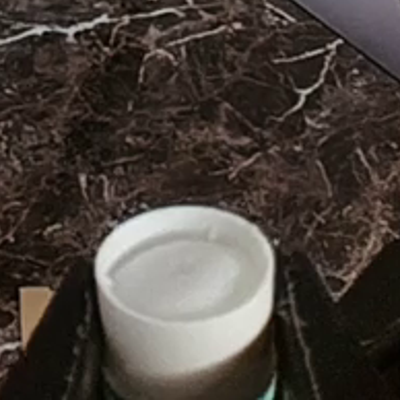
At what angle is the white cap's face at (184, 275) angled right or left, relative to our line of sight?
1 deg right
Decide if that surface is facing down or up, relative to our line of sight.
up
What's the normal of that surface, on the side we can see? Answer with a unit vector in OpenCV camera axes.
(0.03, -0.69, -0.72)
